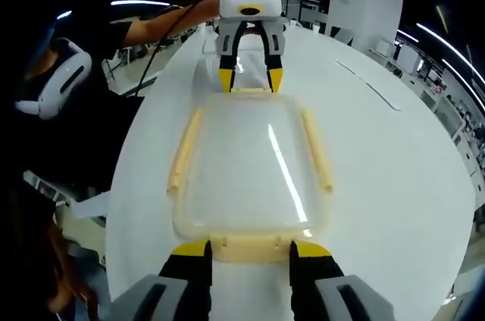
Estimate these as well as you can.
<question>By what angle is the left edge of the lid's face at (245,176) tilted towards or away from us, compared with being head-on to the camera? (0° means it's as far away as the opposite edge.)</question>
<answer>away from us by 2 degrees</answer>
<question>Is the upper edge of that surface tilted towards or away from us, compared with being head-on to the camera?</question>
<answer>away from us</answer>
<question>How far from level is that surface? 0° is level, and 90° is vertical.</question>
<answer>0 degrees</answer>
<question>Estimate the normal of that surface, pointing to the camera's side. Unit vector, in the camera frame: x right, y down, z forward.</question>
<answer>(-0.04, -0.59, -0.81)</answer>
